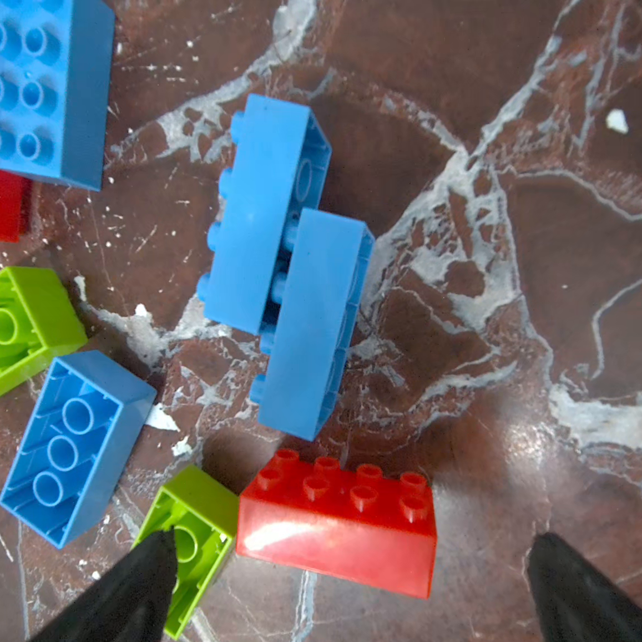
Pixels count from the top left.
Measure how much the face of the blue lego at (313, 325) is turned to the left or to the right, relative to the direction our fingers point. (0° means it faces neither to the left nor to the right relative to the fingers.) 10° to the left
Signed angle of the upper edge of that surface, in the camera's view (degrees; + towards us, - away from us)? 6
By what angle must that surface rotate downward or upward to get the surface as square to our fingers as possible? Turn it 20° downward
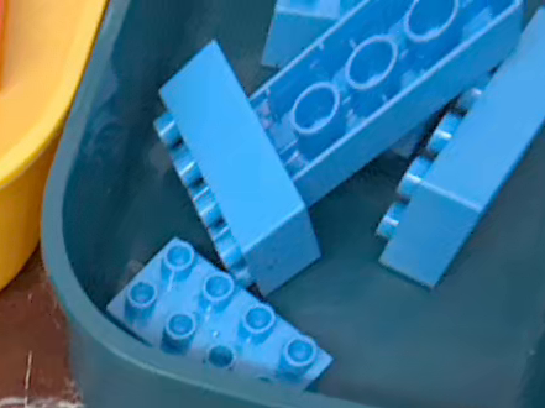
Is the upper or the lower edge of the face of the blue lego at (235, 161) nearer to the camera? The lower edge
